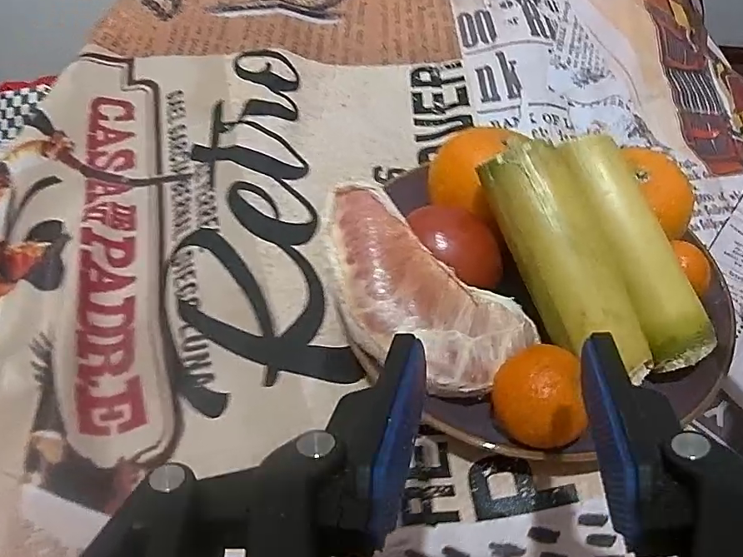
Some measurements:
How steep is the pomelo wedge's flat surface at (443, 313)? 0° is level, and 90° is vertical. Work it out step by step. Normal (right, down, forward): x=0.10, y=-0.40, z=-0.91
Up: x=-0.06, y=-0.61, z=-0.79
Result: 17°
